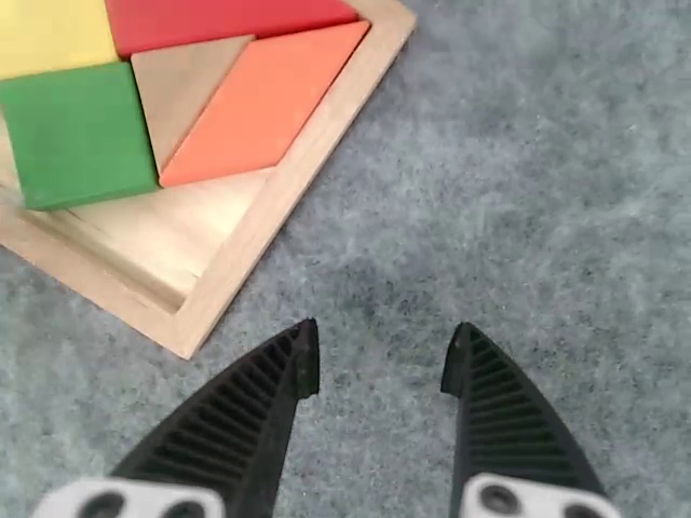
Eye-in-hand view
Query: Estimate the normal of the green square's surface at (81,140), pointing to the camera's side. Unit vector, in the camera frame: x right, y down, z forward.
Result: x=0.09, y=0.01, z=-1.00
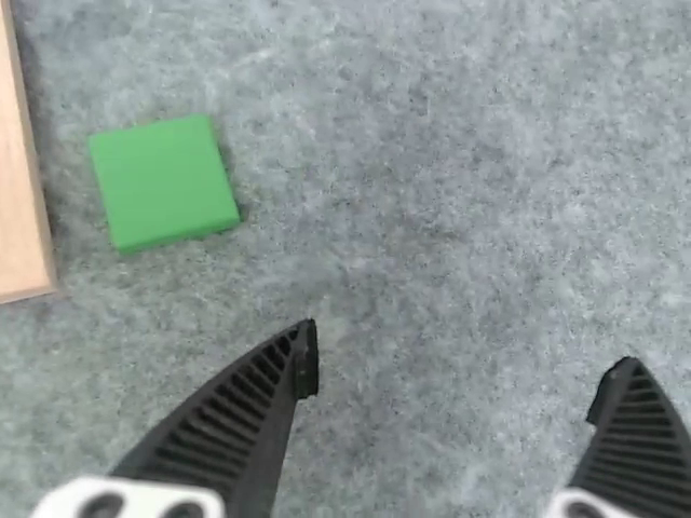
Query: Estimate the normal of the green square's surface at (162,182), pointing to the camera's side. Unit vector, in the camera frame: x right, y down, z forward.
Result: x=0.19, y=-0.22, z=-0.96
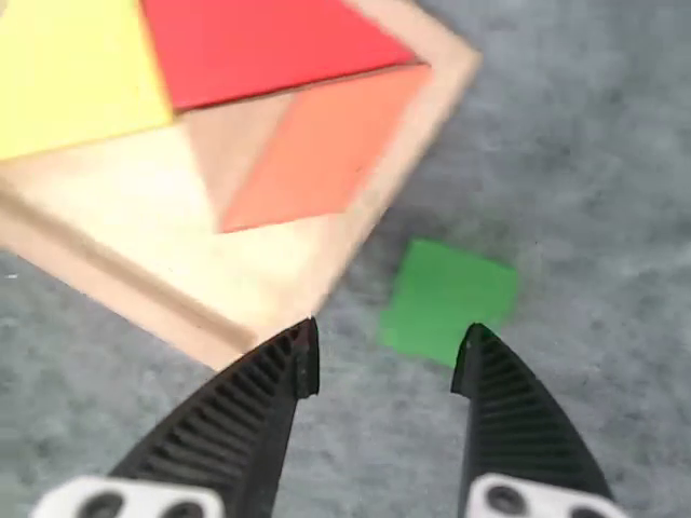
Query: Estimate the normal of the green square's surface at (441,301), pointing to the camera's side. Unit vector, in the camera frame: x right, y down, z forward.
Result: x=-0.05, y=0.14, z=-0.99
